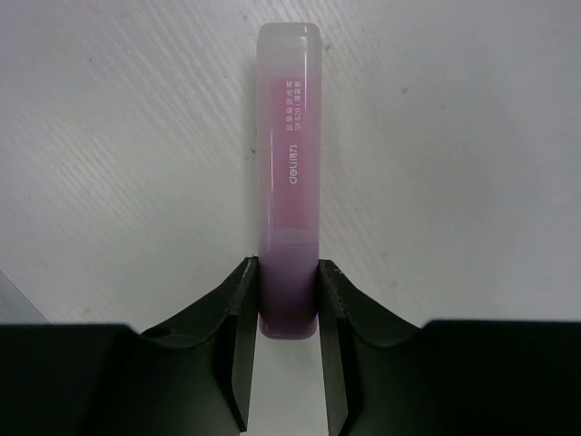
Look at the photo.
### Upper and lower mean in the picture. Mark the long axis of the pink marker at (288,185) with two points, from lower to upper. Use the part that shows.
(286,338) and (289,23)

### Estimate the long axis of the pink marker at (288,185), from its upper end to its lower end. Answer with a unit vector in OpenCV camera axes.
x=-0.01, y=1.00, z=0.09

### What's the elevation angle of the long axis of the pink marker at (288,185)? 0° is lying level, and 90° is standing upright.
8 deg

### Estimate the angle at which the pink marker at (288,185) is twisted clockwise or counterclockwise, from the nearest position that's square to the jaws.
Clockwise by 1 deg

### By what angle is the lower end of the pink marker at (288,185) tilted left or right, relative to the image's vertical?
0 deg

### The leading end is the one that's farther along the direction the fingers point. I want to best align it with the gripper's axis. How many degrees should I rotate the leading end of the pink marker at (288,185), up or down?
Turn it down by 46 deg

